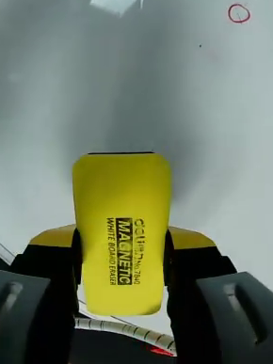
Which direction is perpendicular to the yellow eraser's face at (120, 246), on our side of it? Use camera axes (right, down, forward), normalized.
[0.10, 0.12, -0.99]
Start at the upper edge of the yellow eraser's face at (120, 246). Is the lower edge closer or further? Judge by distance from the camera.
further
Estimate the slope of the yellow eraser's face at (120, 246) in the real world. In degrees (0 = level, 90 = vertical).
5°
